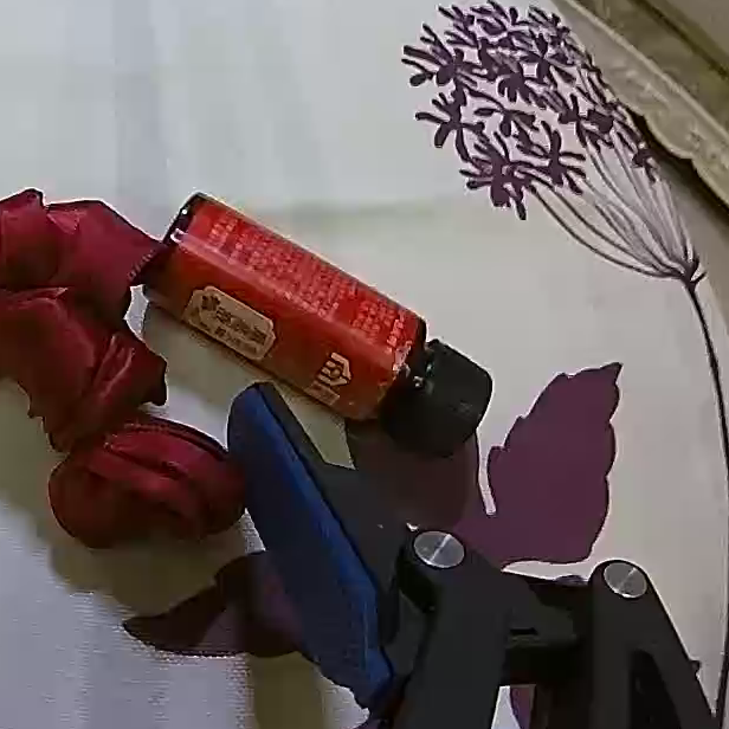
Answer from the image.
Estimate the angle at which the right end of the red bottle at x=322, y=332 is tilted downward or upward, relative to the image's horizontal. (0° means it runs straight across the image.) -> 31° down
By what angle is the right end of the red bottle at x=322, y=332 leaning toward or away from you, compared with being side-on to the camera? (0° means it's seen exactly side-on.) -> 8° away
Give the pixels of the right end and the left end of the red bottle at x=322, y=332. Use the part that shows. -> x=476, y=428 and x=163, y=239
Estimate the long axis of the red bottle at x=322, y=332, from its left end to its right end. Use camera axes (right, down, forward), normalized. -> [0.84, 0.50, 0.20]
